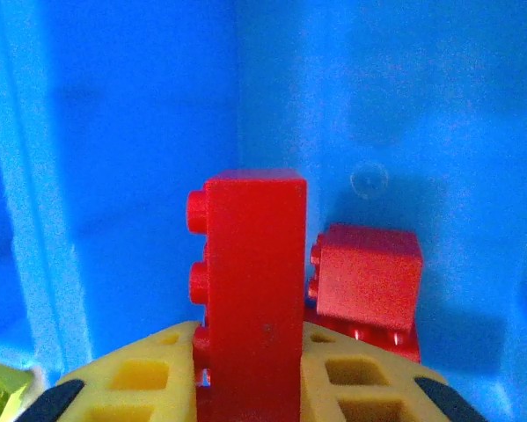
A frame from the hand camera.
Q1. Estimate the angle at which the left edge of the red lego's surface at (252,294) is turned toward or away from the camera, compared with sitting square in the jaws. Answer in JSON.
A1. {"direction": "away", "degrees": 1}

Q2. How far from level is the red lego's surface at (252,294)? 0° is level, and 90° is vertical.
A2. 21°

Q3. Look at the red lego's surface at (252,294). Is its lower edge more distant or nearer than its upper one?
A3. more distant

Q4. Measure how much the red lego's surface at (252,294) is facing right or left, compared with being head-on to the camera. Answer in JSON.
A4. {"direction": "none", "degrees": 0}

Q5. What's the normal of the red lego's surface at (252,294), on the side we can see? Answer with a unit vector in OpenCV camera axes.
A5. [0.03, 0.14, -0.99]

